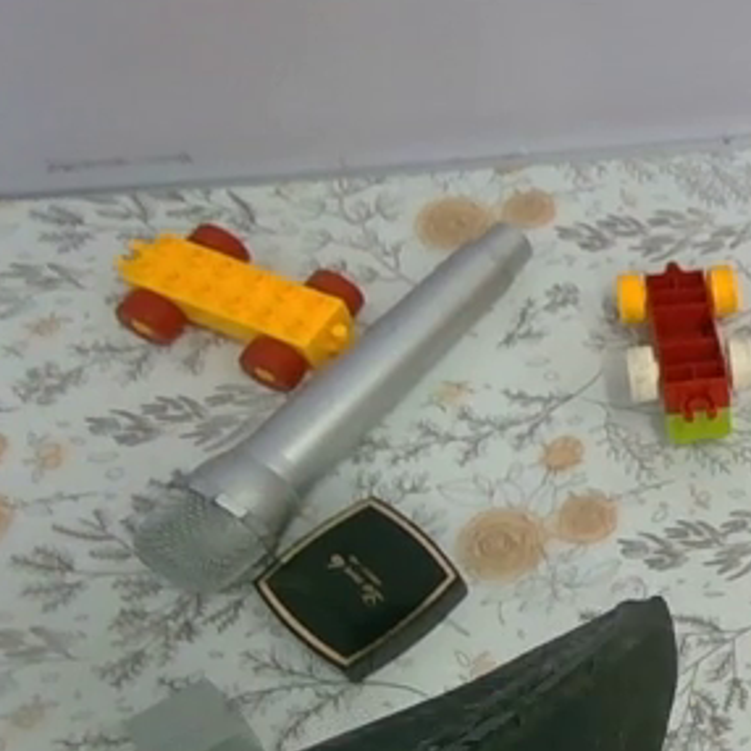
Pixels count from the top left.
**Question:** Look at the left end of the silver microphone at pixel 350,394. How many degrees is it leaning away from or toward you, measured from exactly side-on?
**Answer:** toward by 24°

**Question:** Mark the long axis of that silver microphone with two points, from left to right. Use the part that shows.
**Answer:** 159,574 and 520,234

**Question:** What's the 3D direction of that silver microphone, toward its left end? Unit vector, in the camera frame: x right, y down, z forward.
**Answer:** x=-0.62, y=0.66, z=-0.42

